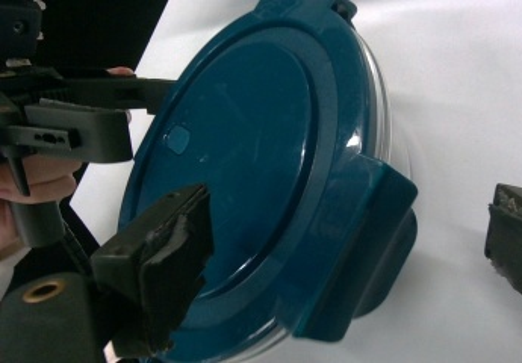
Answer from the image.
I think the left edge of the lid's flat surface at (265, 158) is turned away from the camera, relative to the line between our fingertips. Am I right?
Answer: Yes.
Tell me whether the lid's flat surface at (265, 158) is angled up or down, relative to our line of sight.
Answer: Up.
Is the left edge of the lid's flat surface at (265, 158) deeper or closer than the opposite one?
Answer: Deeper.
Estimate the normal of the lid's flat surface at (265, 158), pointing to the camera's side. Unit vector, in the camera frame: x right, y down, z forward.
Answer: x=-0.71, y=-0.30, z=-0.64
